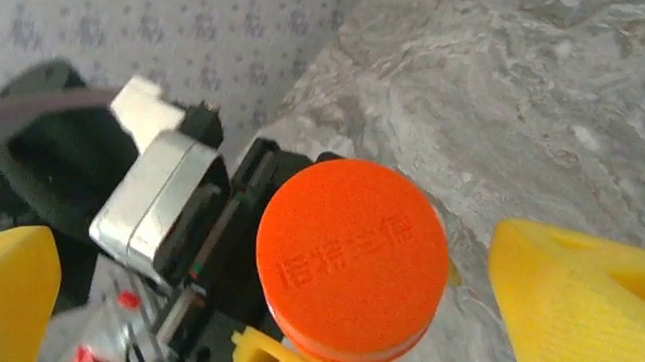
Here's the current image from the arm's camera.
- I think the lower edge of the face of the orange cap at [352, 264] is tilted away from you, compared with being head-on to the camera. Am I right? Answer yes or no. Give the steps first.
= Normal (right, down, forward): [-0.06, -0.47, -0.88]
Result: No
